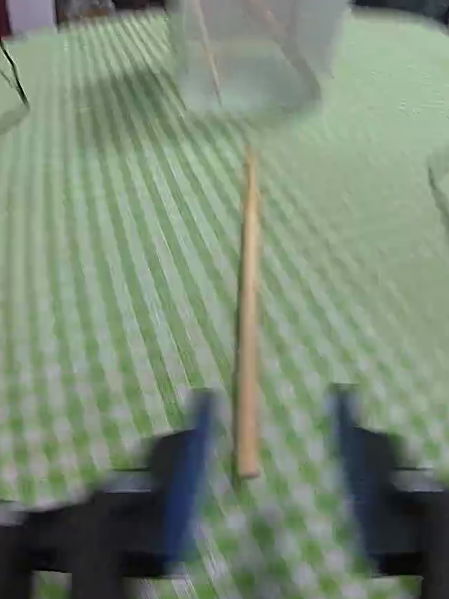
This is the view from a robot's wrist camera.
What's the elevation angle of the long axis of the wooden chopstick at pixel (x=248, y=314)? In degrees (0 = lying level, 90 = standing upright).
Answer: 0°
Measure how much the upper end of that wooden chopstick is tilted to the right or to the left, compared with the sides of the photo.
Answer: 1° right
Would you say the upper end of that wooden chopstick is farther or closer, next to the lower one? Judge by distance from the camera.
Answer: Farther
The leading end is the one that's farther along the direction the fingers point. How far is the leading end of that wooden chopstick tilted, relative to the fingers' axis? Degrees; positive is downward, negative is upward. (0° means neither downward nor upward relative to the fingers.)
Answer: -35
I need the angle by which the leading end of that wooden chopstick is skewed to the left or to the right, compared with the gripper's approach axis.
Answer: 0°
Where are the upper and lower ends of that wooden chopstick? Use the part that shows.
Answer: (x=253, y=149) and (x=245, y=480)
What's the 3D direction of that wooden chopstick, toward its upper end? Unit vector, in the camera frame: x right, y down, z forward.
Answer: x=0.06, y=-0.78, z=0.63
